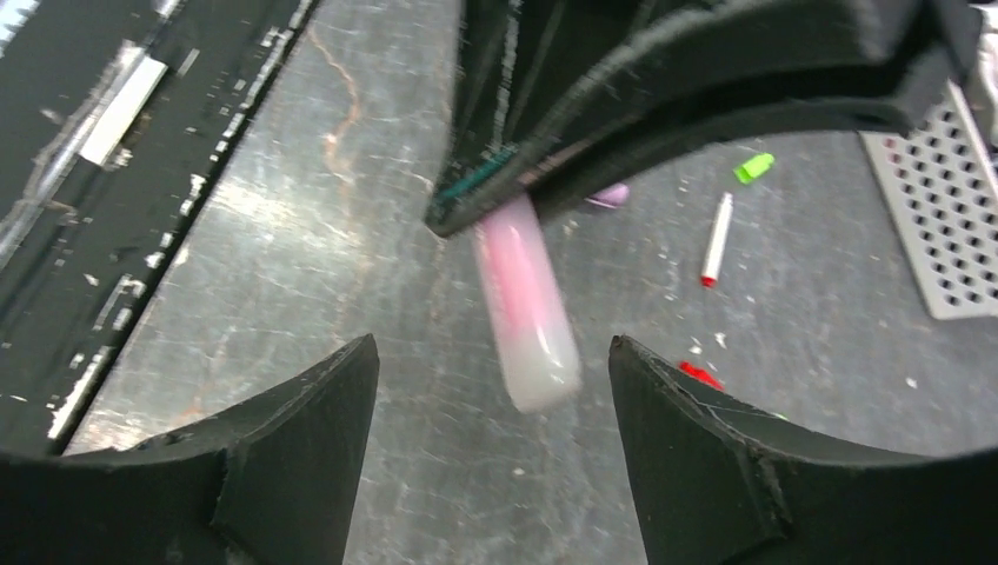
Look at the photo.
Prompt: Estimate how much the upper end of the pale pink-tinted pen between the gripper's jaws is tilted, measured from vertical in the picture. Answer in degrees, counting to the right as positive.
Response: -15

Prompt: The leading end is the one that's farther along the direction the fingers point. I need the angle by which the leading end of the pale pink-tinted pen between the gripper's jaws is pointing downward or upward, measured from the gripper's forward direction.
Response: Upward by 17°

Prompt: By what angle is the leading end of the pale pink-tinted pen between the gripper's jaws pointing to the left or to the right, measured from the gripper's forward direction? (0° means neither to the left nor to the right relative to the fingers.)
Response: To the left by 13°

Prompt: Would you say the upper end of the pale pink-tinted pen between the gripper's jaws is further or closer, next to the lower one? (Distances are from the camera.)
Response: Further

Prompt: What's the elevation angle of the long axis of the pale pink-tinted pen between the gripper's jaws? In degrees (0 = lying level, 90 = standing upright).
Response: 13°

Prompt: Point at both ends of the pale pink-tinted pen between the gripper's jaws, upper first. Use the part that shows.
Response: column 499, row 202 and column 553, row 406

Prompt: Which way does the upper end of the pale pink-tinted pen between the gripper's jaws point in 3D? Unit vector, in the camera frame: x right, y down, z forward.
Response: (-0.22, -0.90, 0.37)

